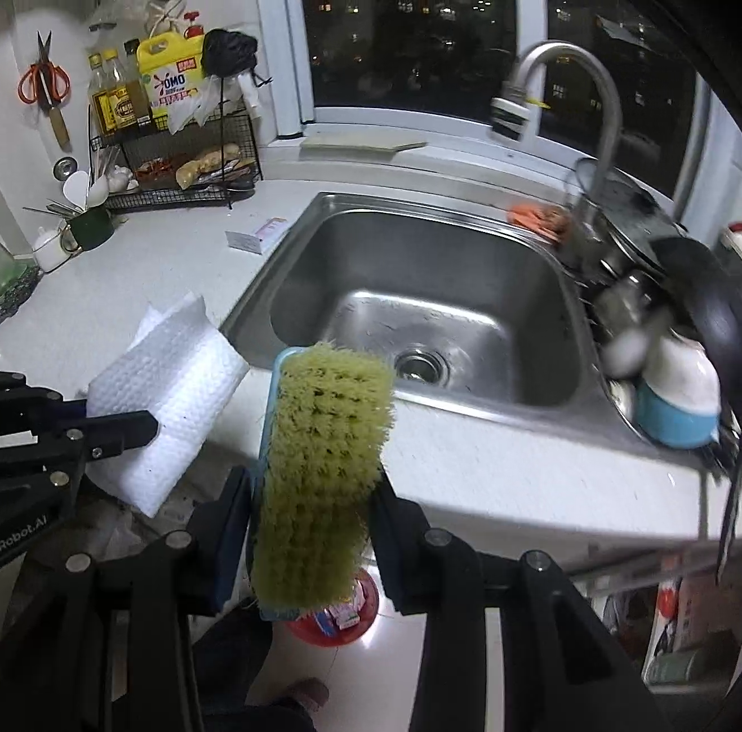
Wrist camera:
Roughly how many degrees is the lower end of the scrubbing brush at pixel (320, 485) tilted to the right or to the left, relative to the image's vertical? to the left by 11°
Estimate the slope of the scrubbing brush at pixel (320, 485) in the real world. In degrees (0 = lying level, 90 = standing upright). 31°
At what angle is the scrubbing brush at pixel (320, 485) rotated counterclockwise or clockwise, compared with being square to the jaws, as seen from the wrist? clockwise by 10°
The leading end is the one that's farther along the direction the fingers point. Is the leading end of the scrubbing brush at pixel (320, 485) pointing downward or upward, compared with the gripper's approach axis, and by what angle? upward by 72°
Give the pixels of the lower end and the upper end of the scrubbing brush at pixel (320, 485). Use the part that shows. (291, 621) and (344, 346)
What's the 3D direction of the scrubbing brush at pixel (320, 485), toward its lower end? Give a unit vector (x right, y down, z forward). (-0.16, 0.98, -0.13)
